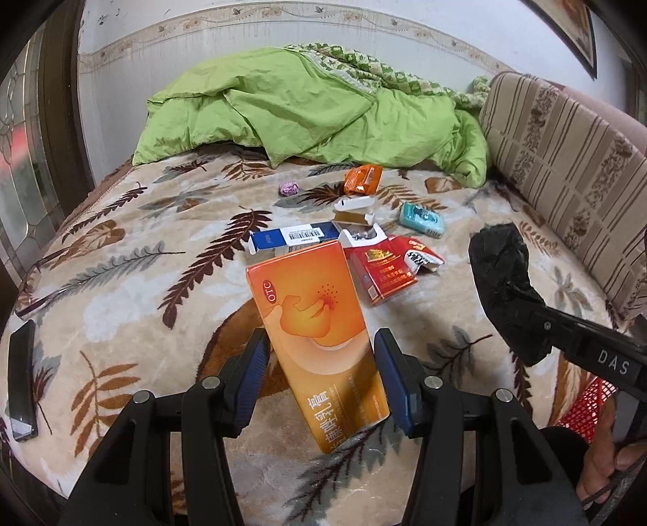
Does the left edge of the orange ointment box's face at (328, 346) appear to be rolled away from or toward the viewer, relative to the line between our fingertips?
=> Toward the viewer.
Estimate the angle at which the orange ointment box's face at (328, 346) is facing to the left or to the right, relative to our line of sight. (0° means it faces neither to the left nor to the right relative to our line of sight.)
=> To the right by 23°.
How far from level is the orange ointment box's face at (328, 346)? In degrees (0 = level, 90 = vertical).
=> 43°.
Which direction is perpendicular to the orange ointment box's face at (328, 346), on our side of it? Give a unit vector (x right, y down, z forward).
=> [0.37, -0.14, -0.92]
